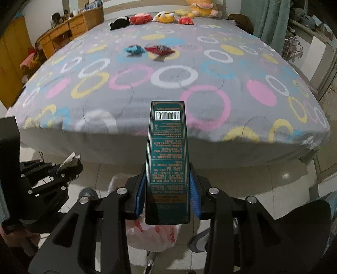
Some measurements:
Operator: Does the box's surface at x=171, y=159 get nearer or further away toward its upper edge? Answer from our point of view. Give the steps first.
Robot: Normal (right, down, forward): [0.03, -0.46, -0.89]
Result: Further away
